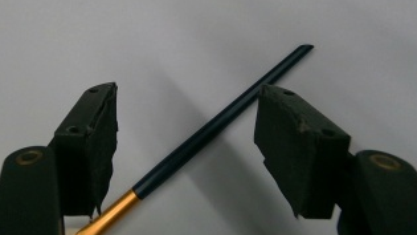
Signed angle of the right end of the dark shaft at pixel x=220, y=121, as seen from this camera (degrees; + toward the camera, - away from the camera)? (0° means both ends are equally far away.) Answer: -9
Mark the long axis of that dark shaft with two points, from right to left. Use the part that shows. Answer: x=310, y=44 and x=135, y=193
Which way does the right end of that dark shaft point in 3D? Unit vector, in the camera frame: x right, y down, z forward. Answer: (0.75, -0.65, 0.12)
